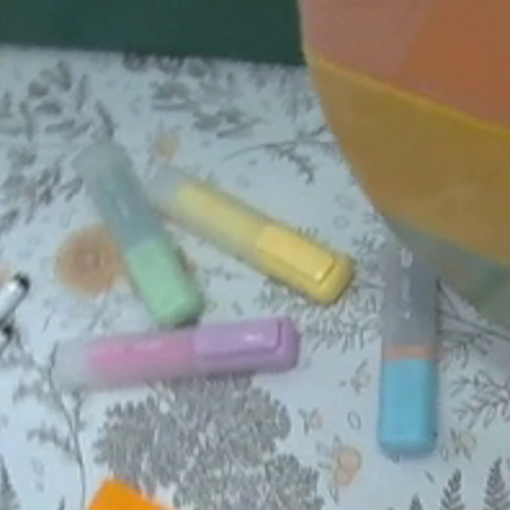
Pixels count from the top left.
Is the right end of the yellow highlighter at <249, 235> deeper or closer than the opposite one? closer
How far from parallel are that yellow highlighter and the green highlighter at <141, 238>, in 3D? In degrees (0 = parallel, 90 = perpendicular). 25 deg
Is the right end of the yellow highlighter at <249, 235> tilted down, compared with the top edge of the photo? yes
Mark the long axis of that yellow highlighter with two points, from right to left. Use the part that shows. <346, 289> and <148, 179>
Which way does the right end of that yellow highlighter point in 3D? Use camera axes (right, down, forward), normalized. [0.70, 0.38, -0.61]
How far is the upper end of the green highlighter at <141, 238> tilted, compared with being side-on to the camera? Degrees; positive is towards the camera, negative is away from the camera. -42
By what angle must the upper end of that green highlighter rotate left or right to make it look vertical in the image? turn it right by 27 deg
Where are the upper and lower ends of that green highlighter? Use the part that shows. <94, 145> and <185, 326>
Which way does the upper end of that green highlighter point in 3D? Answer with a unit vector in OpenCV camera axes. [-0.39, -0.69, 0.61]
